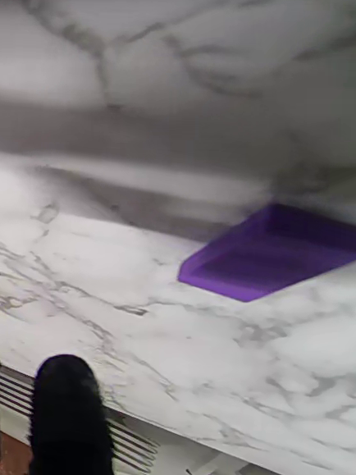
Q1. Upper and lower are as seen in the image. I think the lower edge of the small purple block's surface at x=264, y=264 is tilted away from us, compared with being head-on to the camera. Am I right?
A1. yes

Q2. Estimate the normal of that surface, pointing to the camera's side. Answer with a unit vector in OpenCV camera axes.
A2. [-0.23, 0.84, -0.49]

